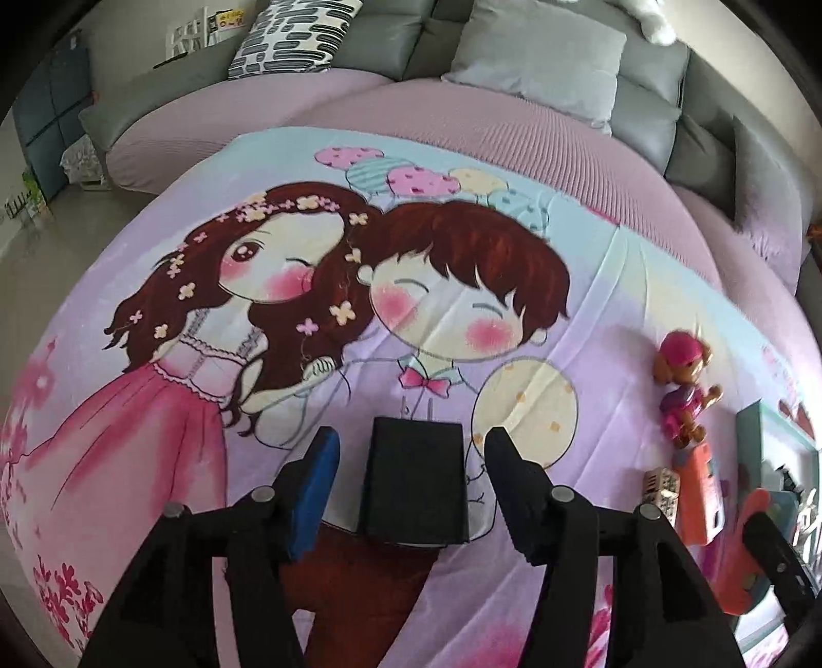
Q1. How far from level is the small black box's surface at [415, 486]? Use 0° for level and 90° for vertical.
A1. 7°

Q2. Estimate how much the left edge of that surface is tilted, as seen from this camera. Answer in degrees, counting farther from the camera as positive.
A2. -6

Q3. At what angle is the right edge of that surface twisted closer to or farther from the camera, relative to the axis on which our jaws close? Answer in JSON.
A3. {"direction": "farther", "degrees": 4}

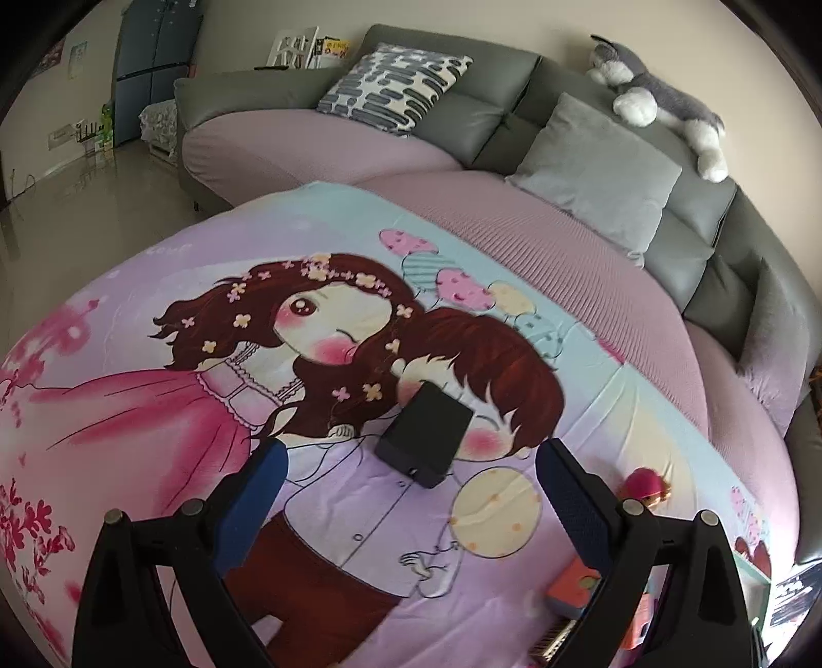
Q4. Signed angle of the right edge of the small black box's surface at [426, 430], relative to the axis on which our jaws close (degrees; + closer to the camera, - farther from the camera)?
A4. -14

